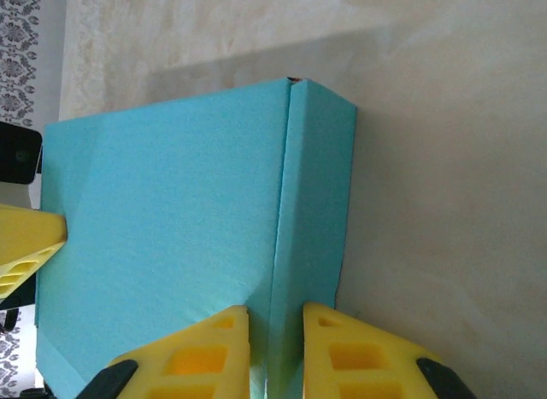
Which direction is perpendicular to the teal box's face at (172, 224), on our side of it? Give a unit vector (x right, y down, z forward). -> (-0.65, -0.01, -0.76)
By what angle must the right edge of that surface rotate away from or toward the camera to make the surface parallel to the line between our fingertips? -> turn it away from the camera by 40 degrees
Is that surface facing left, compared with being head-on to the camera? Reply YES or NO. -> YES
